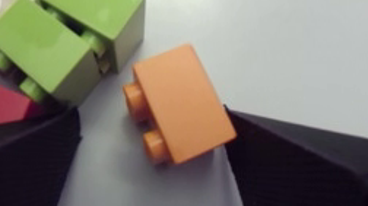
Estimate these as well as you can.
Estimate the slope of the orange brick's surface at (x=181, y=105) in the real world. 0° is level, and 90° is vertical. 1 deg
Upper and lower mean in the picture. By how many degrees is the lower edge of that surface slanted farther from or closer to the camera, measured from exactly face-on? 14 deg closer
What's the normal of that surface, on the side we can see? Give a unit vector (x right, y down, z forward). x=0.13, y=-0.25, z=-0.96
